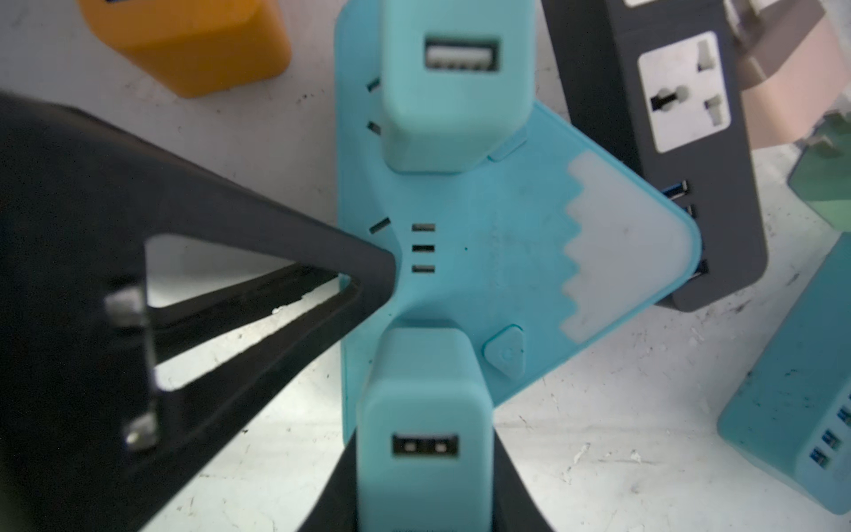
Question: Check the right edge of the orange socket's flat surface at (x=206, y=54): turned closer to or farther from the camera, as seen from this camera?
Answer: farther

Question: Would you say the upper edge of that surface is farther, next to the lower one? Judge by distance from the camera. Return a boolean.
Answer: false

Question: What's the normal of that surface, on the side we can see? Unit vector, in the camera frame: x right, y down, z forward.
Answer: x=0.29, y=0.95, z=0.10

